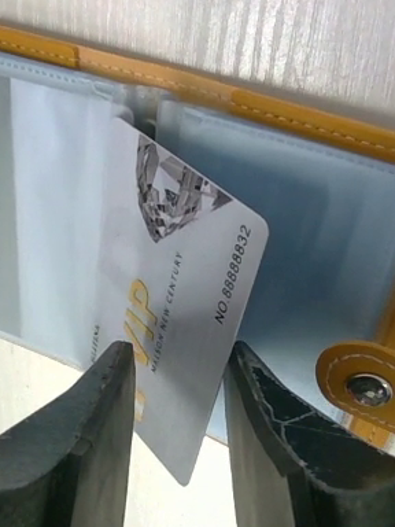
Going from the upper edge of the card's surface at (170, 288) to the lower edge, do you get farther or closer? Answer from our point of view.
farther

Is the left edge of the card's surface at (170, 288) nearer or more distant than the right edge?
more distant

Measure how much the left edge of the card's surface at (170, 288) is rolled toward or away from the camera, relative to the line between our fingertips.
47° away

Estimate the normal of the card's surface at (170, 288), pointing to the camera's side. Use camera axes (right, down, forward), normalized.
[-0.72, 0.20, -0.66]

